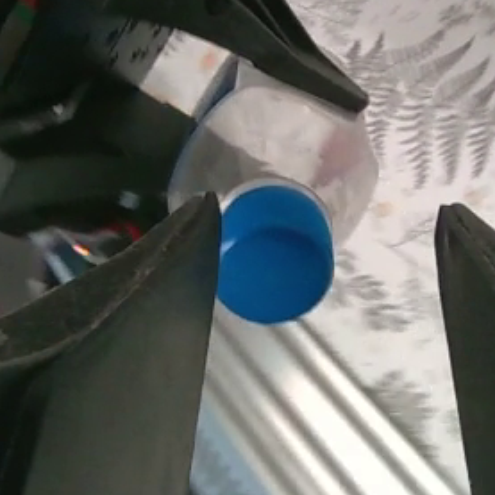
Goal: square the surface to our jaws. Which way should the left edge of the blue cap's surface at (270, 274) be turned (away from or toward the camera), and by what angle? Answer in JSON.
{"turn": "away", "degrees": 2}

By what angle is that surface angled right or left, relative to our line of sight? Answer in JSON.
{"direction": "left", "degrees": 3}

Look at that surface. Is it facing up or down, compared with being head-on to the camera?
down

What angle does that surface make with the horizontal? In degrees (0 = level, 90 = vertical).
44°

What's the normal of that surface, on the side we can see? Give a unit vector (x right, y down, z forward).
x=-0.08, y=0.37, z=-0.92

